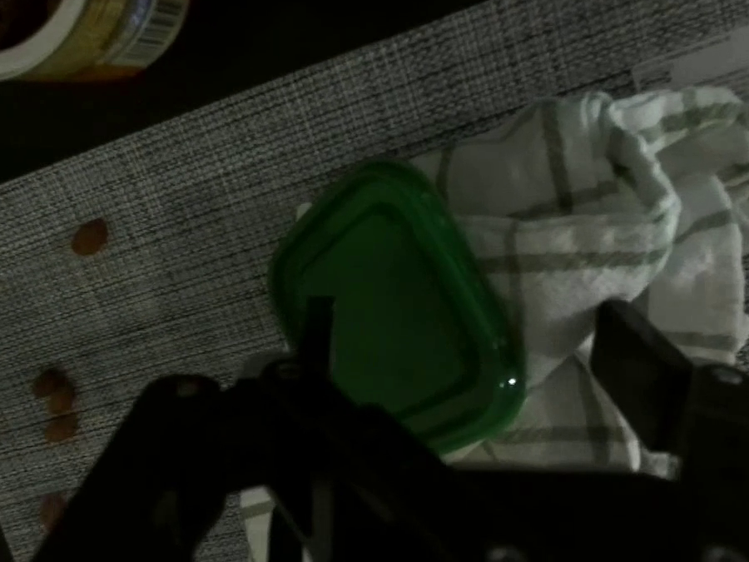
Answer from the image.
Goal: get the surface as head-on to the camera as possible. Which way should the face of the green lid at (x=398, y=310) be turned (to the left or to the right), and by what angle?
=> Turn it to the right by 41°.
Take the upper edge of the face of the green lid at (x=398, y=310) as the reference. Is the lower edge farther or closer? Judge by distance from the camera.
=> Farther.
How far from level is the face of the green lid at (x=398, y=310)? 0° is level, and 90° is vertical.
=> 33°.
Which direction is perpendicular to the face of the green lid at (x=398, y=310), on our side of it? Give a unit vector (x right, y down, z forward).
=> [-0.66, 0.20, -0.72]
